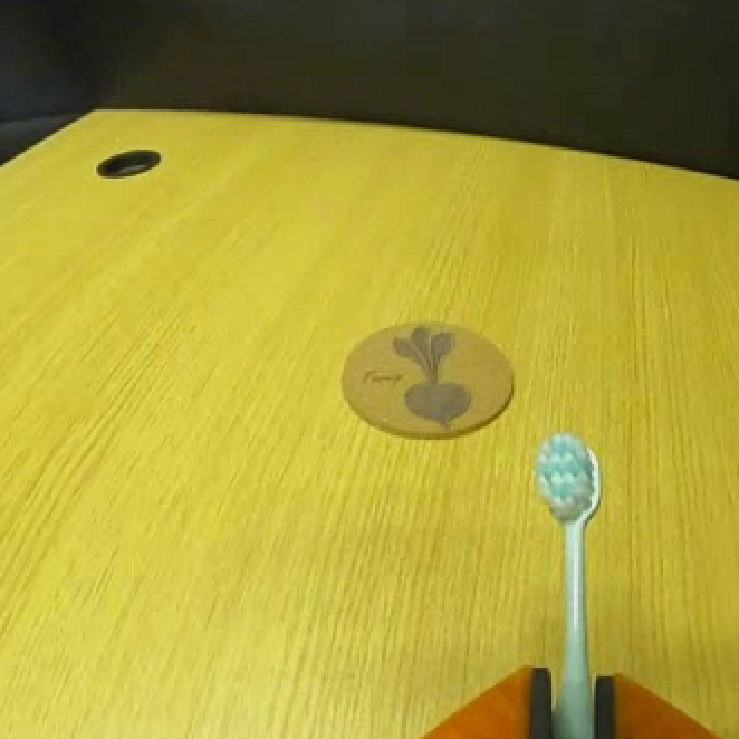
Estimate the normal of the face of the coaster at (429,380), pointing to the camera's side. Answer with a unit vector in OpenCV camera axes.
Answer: [-0.04, -0.74, -0.67]
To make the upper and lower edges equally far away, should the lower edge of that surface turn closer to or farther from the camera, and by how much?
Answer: turn it 47° farther from the camera
